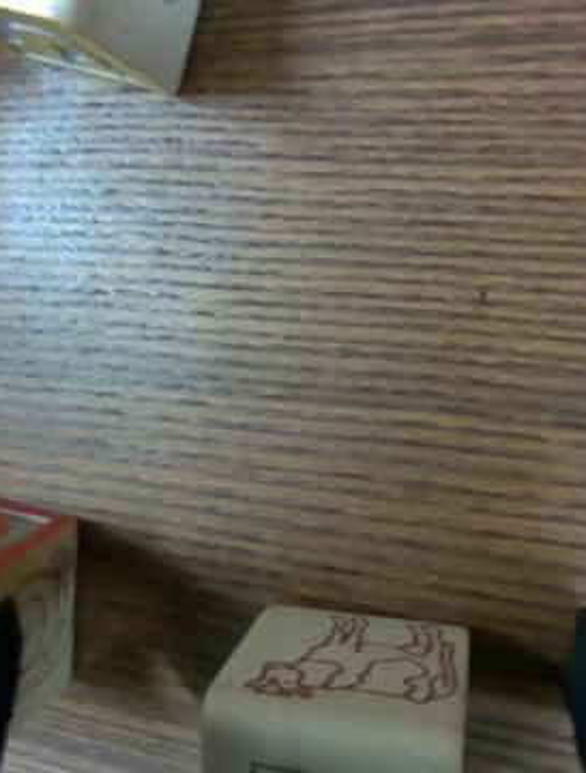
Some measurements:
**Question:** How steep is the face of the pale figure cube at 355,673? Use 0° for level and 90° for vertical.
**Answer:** 90°

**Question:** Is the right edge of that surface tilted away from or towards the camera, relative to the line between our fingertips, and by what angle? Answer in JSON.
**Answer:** {"direction": "away", "degrees": 1}

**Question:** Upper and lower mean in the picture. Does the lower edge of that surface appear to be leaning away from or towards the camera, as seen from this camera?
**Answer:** Towards

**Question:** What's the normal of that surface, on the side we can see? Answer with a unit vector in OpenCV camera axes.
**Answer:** (0.03, -0.99, -0.12)

